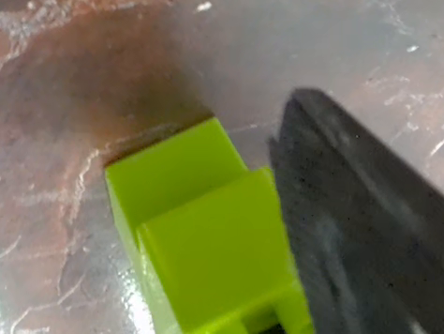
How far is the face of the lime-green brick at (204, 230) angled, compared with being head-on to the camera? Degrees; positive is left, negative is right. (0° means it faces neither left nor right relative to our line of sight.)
2
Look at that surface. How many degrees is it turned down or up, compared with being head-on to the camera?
12 degrees up.
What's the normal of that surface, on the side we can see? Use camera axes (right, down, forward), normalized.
[-0.02, -0.27, -0.96]
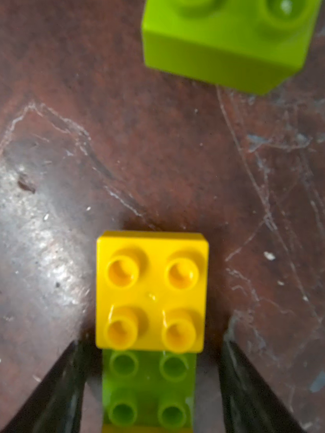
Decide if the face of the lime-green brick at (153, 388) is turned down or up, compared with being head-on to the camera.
Down.
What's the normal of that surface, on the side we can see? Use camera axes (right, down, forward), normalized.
[0.04, 0.19, -0.98]
